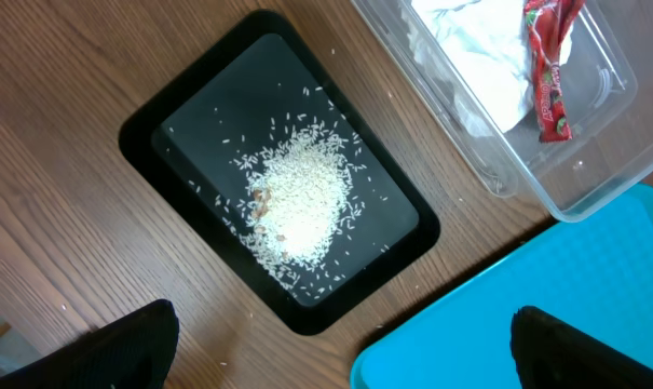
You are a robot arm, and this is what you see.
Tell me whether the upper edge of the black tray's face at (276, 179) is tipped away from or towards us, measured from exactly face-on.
Towards us.

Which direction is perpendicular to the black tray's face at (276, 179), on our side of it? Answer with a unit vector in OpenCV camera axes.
[0.02, 0.20, -0.98]

